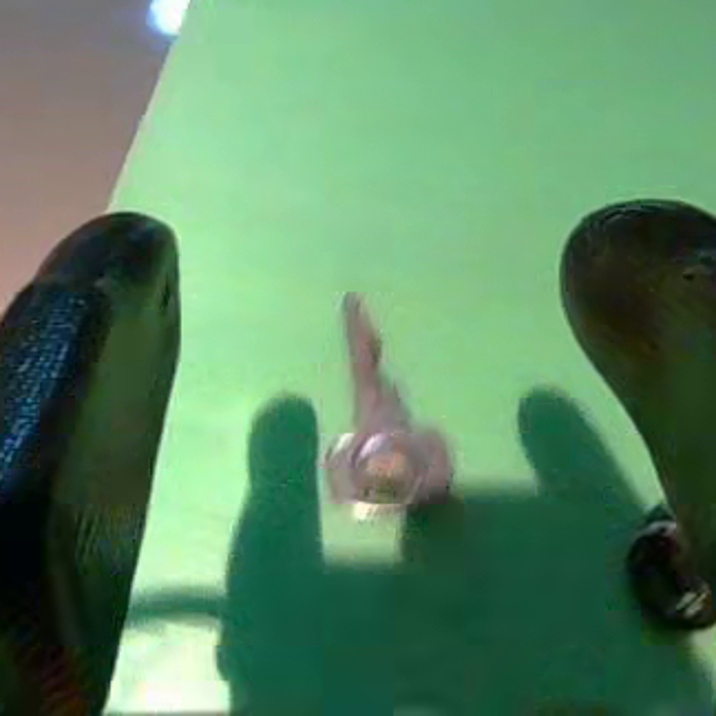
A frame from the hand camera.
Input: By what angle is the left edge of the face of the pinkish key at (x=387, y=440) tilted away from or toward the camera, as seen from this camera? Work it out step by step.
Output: Normal (right, down, forward): [0.04, -0.41, -0.91]
Result: 4 degrees toward the camera
